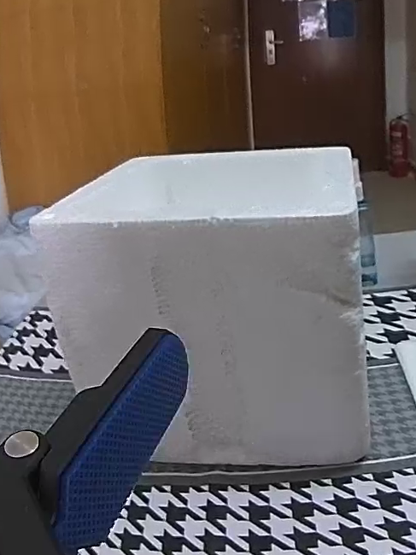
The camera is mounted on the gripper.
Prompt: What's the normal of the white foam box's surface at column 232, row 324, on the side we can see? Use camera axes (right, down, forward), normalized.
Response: (-0.21, 0.42, -0.88)

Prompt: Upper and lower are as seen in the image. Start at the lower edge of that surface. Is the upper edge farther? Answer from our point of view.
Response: No

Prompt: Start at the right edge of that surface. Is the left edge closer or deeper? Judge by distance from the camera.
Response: Deeper

